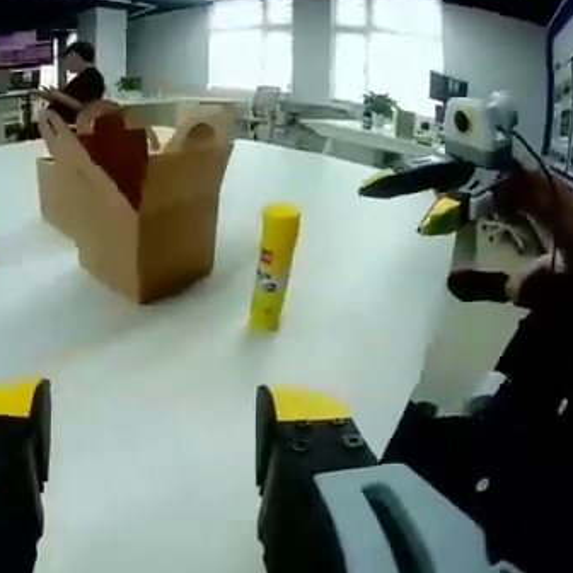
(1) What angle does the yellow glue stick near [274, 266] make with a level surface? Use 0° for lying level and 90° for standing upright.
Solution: 88°
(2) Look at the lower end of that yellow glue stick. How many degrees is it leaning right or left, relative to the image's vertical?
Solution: left by 10°
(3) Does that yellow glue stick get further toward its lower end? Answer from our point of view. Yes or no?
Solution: yes
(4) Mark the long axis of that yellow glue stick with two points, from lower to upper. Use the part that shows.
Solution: [261, 329] and [283, 203]
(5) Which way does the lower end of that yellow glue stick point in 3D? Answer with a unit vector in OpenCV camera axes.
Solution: (-0.18, 0.87, 0.46)
